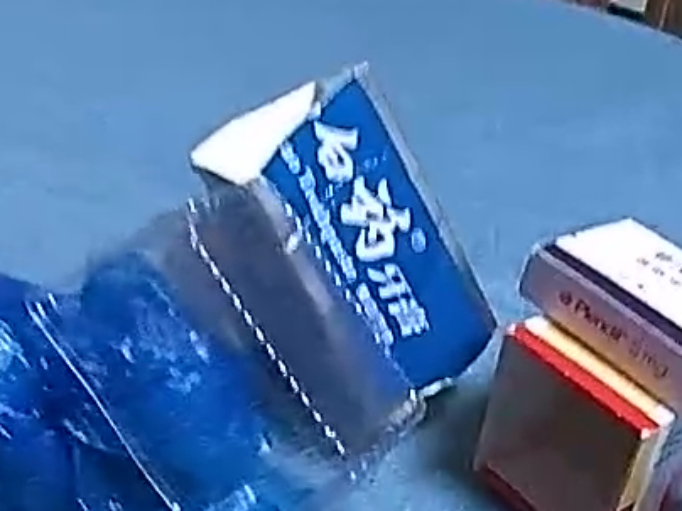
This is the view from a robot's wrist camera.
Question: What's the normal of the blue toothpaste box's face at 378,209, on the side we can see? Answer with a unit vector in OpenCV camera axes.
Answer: x=0.63, y=-0.14, z=-0.77

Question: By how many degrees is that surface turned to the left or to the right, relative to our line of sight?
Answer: 42° to the right

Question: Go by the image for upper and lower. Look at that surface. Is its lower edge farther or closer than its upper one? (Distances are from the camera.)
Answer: Closer

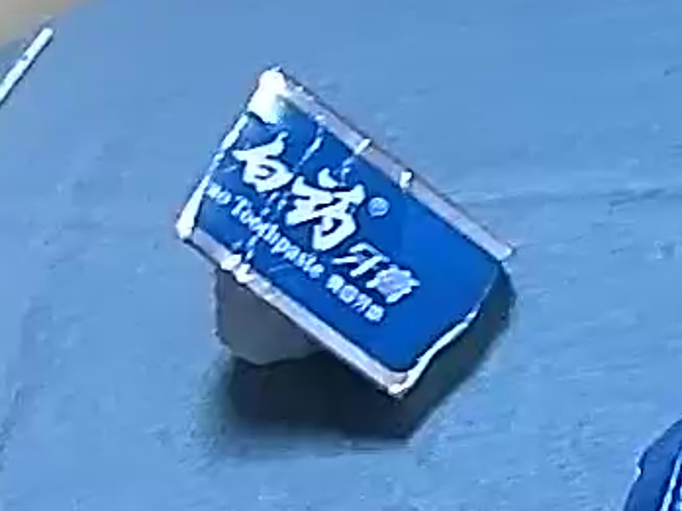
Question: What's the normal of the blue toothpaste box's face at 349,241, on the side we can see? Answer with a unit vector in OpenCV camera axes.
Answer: x=0.17, y=-0.21, z=-0.96

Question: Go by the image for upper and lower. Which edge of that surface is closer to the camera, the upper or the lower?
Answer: The lower edge

